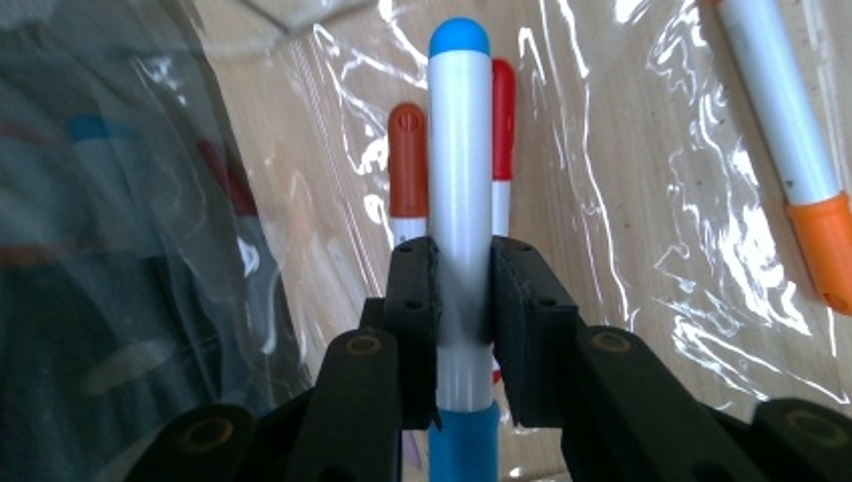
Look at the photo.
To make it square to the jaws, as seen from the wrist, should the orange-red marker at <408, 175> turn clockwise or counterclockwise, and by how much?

turn it 3 degrees clockwise

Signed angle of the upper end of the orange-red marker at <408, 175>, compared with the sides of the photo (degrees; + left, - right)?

2

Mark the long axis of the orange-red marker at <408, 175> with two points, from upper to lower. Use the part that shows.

<405, 103> and <411, 243>

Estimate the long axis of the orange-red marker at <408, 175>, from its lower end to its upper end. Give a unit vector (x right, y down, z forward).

x=-0.04, y=-0.99, z=-0.10

